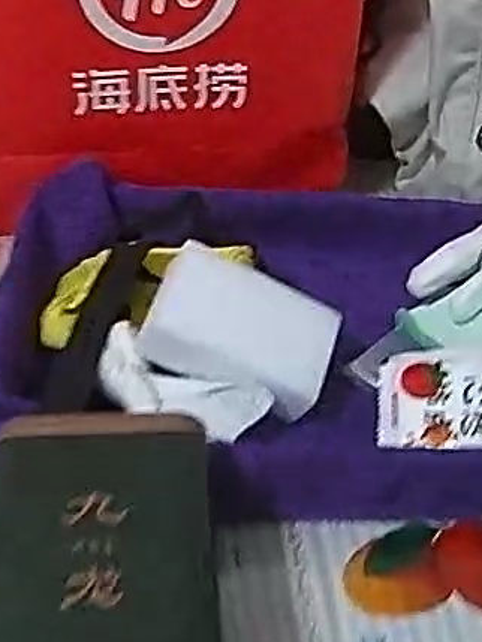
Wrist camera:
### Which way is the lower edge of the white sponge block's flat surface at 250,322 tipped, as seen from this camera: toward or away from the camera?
Toward

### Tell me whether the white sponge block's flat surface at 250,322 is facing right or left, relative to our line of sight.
Right

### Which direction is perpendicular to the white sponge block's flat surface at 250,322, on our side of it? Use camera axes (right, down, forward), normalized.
(0.34, -0.32, -0.88)

